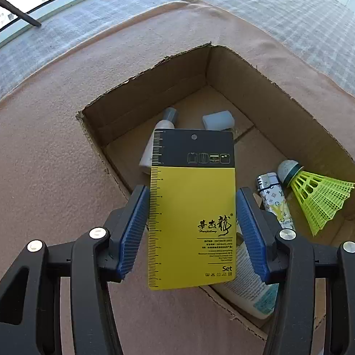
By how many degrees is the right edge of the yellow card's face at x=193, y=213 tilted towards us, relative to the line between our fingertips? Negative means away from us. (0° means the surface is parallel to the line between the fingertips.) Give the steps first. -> Normal (right, down, forward): x=-0.04, y=-0.17, z=-0.98
Line between the fingertips: x=1.00, y=0.01, z=-0.06
Result: -1
